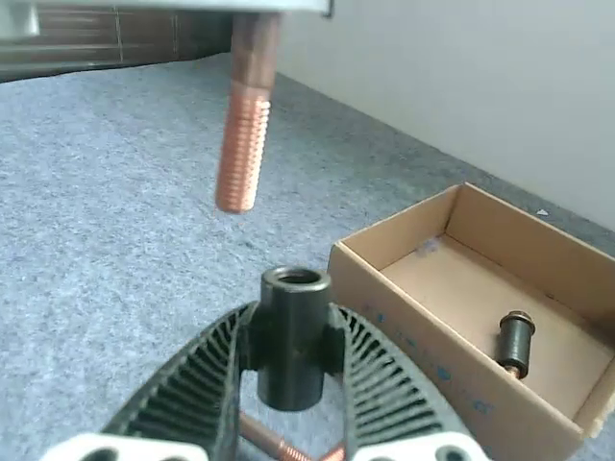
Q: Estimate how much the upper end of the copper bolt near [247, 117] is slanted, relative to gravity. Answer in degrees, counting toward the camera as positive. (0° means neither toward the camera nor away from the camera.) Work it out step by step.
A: Ends: upper [260, 9]; lower [234, 213]
Axis, lower to upper (right, down, forward): [0.18, -0.91, -0.38]
Up: [0.10, -0.80, -0.59]
Result: -13
